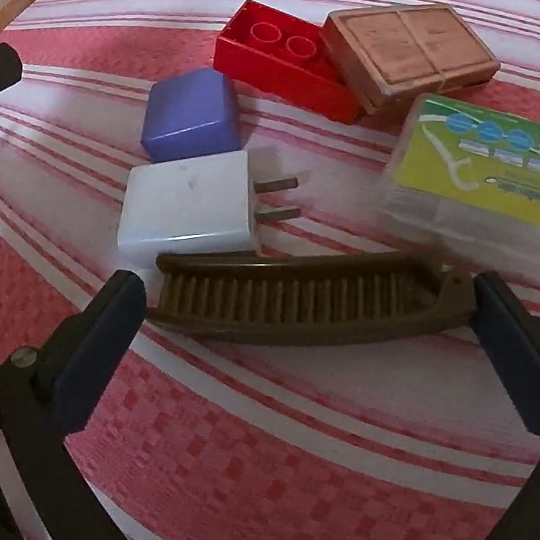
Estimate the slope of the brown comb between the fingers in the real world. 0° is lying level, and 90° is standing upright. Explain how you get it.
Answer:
Ends: right 474,291; left 149,294
Axis, left to right (right, down, forward): (0.98, 0.00, -0.20)
Up: (-0.22, -0.39, -0.90)
Result: 2 deg.
